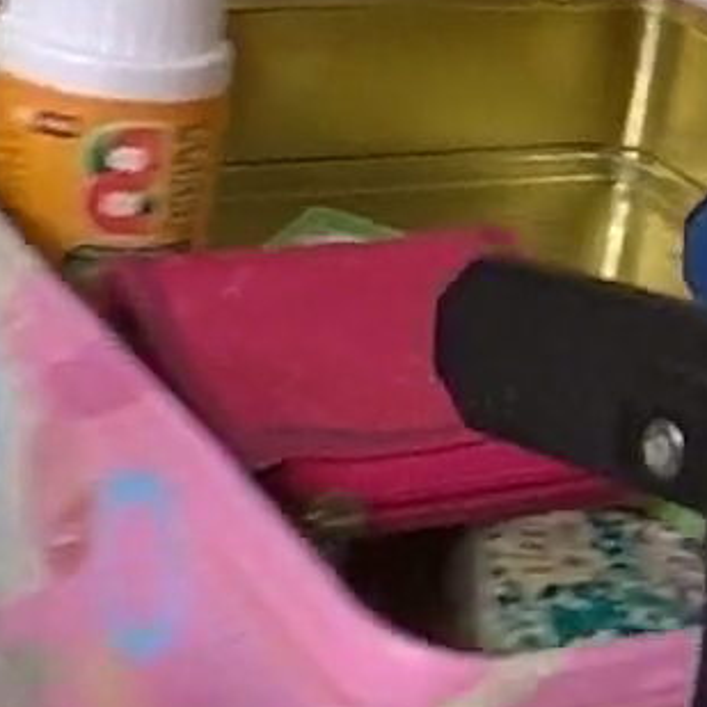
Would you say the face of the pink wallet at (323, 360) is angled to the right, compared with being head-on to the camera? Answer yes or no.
yes
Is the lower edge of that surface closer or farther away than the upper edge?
closer
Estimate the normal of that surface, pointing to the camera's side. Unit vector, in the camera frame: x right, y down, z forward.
[0.30, -0.75, -0.59]
